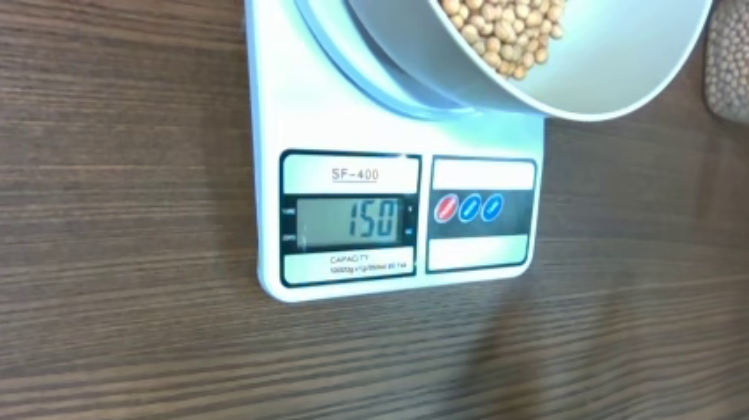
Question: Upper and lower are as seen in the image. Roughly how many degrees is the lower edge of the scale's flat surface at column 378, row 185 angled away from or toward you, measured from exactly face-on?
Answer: away from me by 4 deg

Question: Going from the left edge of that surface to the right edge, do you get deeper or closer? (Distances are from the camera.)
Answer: deeper

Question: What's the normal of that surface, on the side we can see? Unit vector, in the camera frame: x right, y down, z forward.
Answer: (0.50, 0.09, -0.86)

